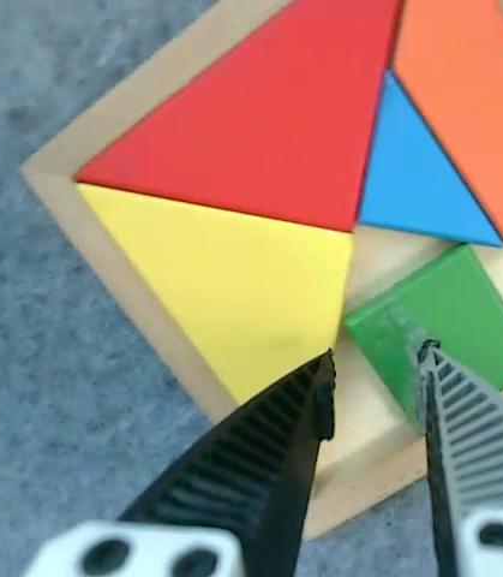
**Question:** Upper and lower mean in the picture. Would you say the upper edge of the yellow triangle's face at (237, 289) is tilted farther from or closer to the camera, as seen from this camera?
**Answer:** closer

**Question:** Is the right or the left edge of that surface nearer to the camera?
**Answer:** right

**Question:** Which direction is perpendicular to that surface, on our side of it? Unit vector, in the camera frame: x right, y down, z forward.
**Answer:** x=-0.29, y=0.21, z=-0.93

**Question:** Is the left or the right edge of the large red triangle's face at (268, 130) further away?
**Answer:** left

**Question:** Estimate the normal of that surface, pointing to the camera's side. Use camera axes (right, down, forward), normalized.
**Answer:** x=-0.29, y=0.19, z=-0.94

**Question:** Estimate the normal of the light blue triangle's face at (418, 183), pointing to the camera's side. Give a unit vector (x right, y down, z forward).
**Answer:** x=-0.28, y=0.20, z=-0.94

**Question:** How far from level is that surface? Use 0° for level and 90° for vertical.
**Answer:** 1°

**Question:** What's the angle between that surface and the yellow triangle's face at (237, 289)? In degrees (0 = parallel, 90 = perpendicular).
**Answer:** 1°

